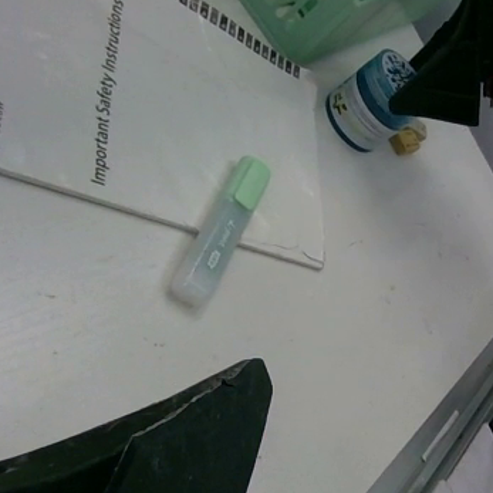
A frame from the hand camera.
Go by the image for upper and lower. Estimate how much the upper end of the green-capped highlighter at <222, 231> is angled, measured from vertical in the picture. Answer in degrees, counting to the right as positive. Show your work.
Ends: upper <258, 159>; lower <186, 303>
Result: 27

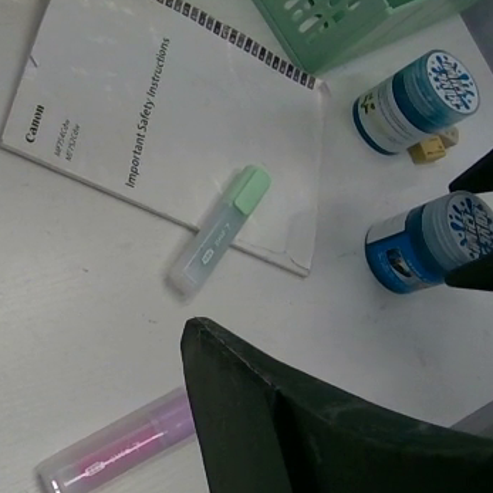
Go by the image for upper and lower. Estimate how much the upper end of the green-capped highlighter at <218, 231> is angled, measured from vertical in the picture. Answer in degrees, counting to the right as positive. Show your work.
Ends: upper <261, 168>; lower <177, 291>
Result: 34

